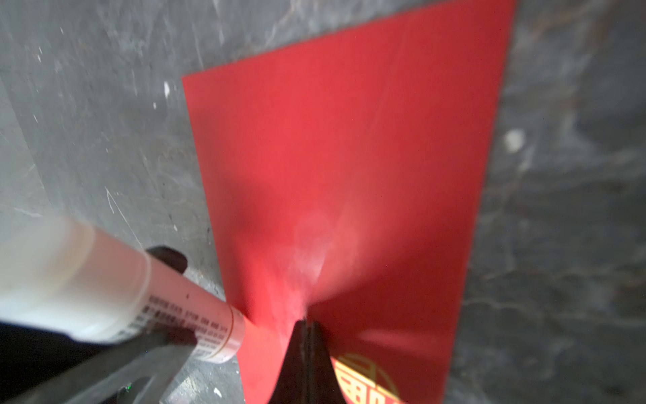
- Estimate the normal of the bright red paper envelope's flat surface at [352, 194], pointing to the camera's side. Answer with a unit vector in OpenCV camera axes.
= x=-0.50, y=0.29, z=-0.82
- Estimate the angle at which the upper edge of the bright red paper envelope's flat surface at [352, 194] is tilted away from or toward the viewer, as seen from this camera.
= Toward by 16 deg
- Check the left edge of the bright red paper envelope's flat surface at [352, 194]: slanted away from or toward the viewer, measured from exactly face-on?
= Away
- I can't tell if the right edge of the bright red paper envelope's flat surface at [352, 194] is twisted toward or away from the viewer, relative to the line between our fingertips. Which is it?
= Toward
